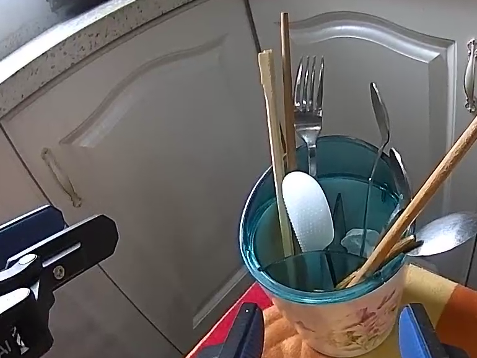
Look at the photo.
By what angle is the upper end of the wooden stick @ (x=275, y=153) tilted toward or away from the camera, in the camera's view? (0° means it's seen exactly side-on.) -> Toward by 6 deg.
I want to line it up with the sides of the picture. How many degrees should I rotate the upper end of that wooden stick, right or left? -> Turn it right by 6 deg.
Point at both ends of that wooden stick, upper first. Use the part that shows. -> (x=265, y=50) and (x=288, y=257)
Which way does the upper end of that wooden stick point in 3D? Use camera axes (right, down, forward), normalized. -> (-0.14, -0.98, -0.15)
